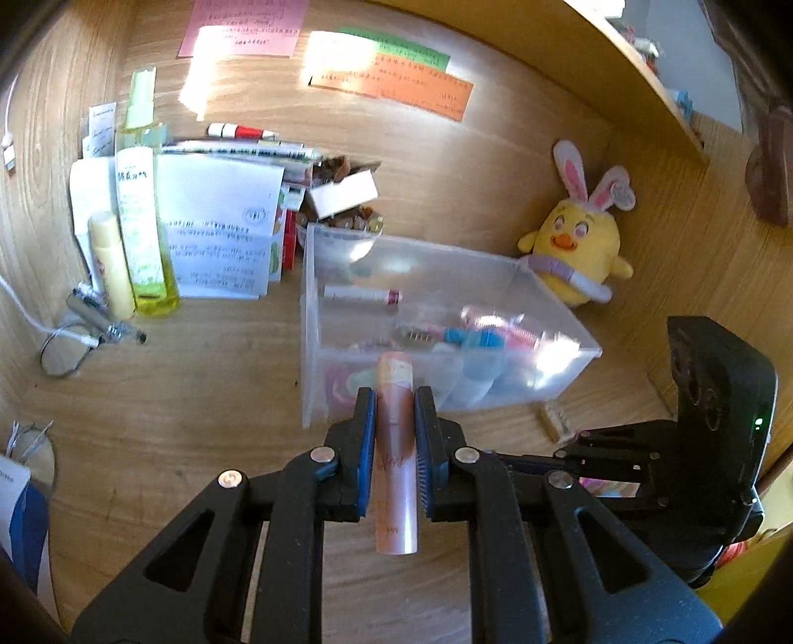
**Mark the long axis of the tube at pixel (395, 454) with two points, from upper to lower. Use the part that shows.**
(392, 351) and (398, 554)

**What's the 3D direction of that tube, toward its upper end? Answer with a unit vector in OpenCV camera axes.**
x=-0.03, y=-0.85, z=0.52

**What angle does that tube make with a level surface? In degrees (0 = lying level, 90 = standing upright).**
19 degrees

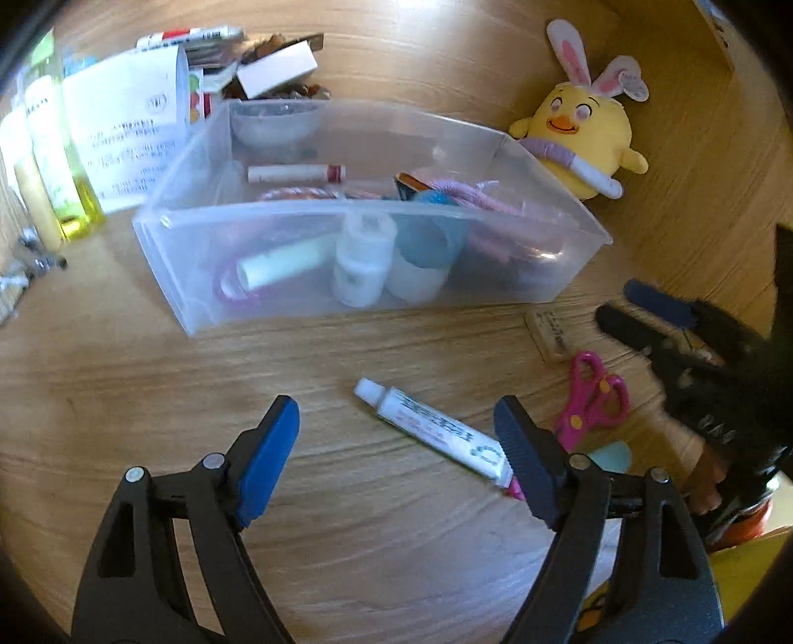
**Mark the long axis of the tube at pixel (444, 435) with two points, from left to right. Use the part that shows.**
(358, 381) and (531, 483)

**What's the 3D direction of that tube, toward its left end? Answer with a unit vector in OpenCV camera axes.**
x=-0.84, y=-0.54, z=0.08

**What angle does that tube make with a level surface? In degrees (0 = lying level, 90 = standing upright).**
3 degrees

